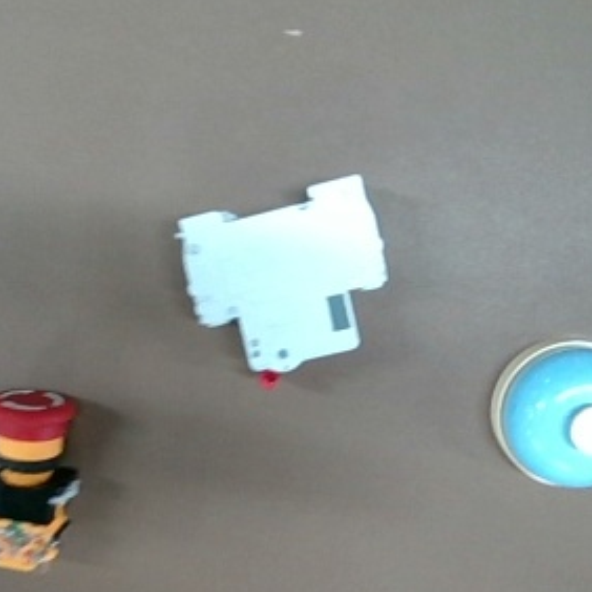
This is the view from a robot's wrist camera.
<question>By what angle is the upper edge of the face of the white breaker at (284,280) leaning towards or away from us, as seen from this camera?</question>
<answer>2° towards us.</answer>
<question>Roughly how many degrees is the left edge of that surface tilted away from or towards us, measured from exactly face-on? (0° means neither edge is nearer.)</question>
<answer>2° away from us.</answer>
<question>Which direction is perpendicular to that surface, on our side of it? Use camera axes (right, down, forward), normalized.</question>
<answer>(-0.03, 0.06, -1.00)</answer>
